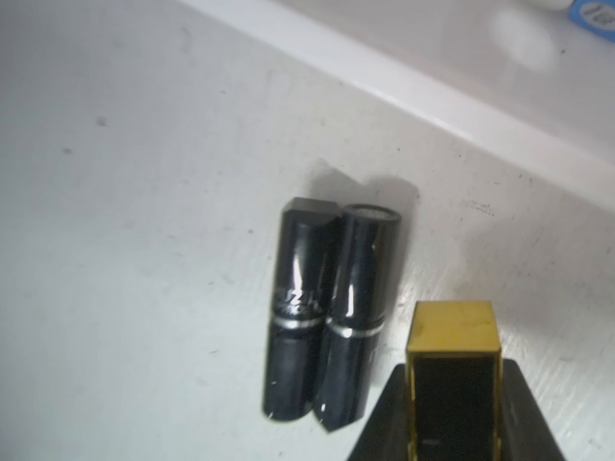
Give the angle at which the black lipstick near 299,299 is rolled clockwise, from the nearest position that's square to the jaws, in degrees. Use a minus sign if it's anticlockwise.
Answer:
12
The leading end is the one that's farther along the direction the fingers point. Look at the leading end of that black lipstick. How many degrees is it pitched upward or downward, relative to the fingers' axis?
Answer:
71° up.
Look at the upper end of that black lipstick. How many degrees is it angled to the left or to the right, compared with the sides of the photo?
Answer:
8° right.
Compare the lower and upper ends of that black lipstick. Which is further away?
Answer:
Lower.
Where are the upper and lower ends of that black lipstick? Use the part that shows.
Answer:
313,199 and 282,421
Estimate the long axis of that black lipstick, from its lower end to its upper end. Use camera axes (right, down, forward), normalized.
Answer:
(0.12, -0.95, -0.28)
